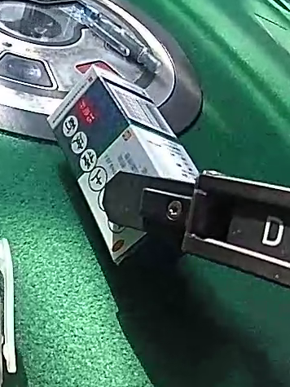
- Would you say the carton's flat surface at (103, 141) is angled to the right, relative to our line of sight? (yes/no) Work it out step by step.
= Normal (right, down, forward): [-0.61, -0.16, -0.78]
Result: no
